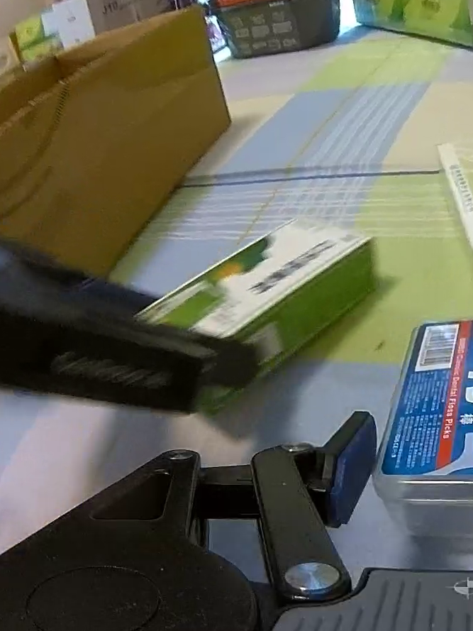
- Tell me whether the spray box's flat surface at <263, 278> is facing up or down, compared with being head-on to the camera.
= up
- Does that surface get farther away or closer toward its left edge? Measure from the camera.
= farther away
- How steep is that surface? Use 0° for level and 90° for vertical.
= 9°
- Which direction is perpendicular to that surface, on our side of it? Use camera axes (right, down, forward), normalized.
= [-0.25, -0.79, -0.56]
